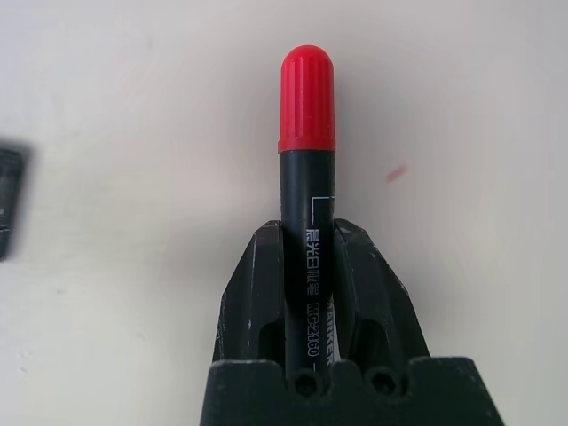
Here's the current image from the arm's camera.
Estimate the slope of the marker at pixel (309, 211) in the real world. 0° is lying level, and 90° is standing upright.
2 degrees.
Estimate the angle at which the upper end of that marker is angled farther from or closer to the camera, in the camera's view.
1 degree farther from the camera.
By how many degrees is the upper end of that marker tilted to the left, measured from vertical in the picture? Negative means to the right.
1
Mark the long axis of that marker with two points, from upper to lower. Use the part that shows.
(306, 45) and (311, 377)
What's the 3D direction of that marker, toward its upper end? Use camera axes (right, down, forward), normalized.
[-0.01, -1.00, 0.02]
